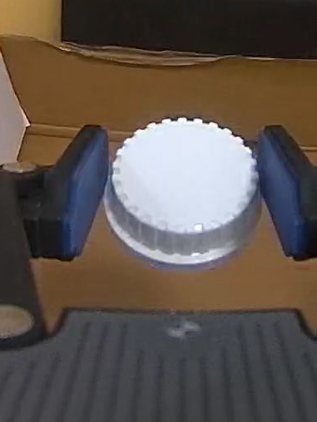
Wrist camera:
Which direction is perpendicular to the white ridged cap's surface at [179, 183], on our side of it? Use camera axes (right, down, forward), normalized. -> (-0.05, -0.54, -0.84)
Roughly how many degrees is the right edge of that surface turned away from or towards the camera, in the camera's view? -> 2 deg towards
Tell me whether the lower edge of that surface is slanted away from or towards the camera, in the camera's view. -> towards
